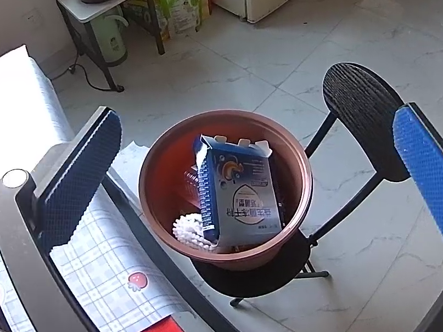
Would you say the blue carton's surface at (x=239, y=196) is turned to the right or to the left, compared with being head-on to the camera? right
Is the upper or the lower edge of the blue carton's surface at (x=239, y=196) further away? upper
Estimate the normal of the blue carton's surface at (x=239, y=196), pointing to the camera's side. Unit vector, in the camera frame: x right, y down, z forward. x=0.56, y=-0.31, z=-0.77
